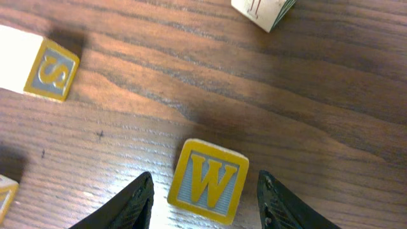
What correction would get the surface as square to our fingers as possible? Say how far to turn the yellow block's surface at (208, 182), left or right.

turn it 3° right

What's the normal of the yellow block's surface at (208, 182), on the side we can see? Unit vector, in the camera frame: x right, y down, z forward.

x=-0.04, y=-0.13, z=-0.99

